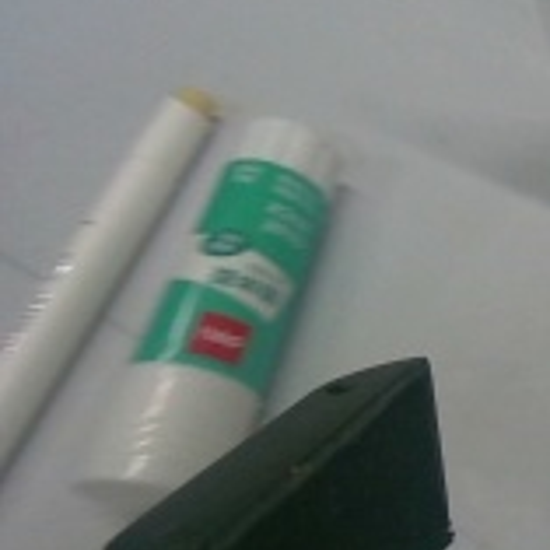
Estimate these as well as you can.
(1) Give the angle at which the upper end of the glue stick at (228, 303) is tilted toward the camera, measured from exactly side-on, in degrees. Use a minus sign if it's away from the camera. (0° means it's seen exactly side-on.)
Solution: -27
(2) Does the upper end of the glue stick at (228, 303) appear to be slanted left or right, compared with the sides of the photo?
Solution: Right.
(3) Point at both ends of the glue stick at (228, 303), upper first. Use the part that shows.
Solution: (306, 129) and (143, 492)
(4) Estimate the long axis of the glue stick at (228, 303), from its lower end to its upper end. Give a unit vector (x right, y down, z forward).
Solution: (0.31, -0.82, 0.48)
